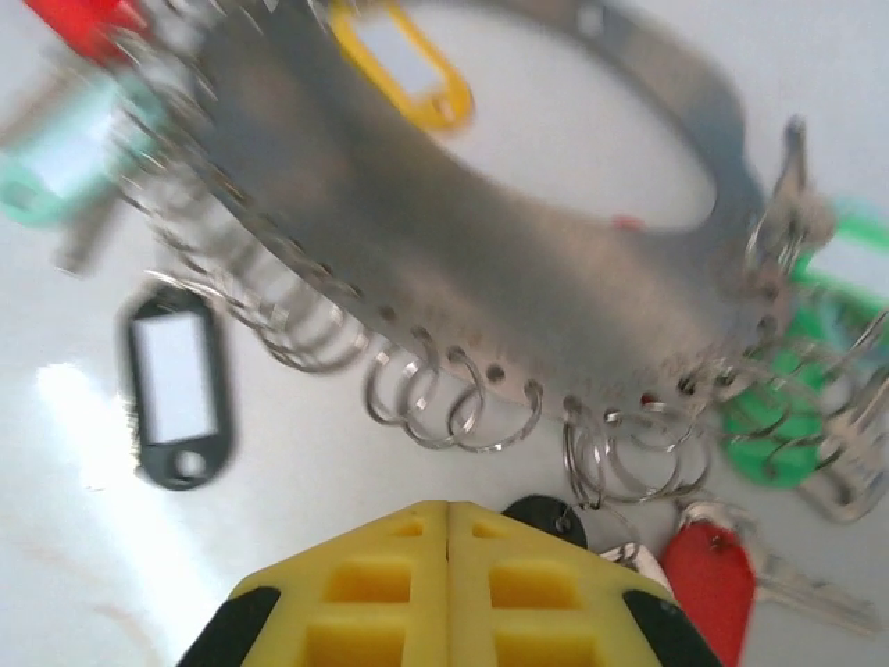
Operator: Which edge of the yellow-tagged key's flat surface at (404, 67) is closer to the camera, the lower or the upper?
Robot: The lower edge
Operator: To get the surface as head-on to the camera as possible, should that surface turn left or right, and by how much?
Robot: Turn it left by 6°
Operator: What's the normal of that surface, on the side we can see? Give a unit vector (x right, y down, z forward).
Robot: x=0.14, y=-0.27, z=-0.95
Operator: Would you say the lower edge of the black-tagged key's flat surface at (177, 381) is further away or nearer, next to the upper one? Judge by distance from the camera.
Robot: Nearer
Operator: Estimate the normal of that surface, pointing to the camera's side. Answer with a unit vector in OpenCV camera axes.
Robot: x=0.08, y=-0.22, z=-0.97
